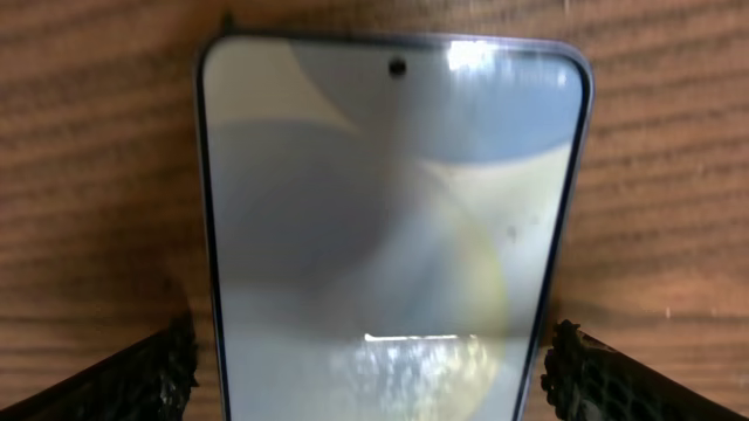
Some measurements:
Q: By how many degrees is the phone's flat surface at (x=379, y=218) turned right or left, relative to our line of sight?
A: 3° right
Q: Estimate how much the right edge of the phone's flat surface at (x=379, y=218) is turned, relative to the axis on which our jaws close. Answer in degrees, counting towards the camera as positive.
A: -2
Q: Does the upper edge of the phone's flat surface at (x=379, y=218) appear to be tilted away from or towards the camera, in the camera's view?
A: towards
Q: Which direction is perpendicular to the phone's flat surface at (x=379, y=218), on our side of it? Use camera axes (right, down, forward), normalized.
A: (0.03, 0.30, -0.95)
